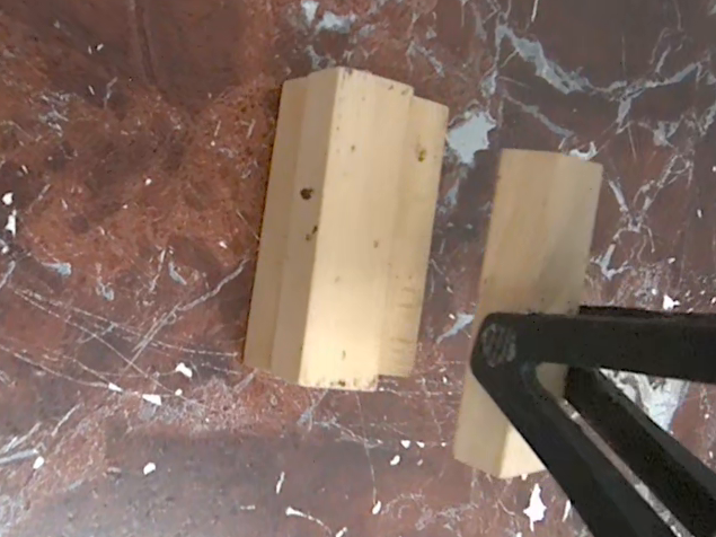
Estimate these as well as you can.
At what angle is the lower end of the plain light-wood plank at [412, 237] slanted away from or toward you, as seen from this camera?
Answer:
toward by 4 degrees
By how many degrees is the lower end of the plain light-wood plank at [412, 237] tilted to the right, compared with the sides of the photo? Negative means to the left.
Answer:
-7
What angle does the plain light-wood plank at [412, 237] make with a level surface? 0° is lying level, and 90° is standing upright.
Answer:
1 degree
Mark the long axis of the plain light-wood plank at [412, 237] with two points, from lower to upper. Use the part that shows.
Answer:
[395, 376] and [429, 97]
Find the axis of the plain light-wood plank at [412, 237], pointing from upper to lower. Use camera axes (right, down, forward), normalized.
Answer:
(-0.13, 0.99, -0.02)
